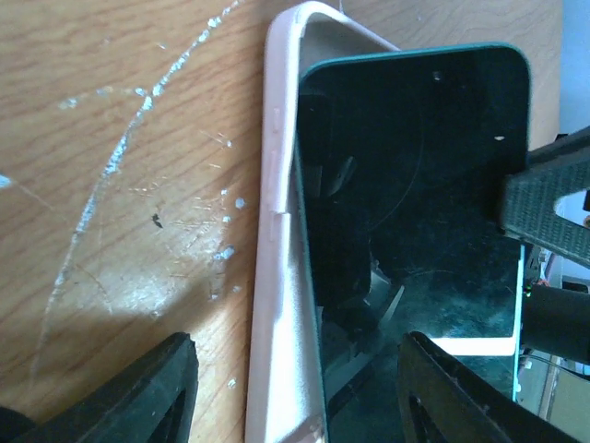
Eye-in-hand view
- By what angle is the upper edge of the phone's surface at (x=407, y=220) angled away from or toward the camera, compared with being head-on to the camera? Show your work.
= Normal (right, down, forward): (0.02, 0.24, -0.97)
Result: Toward by 14°
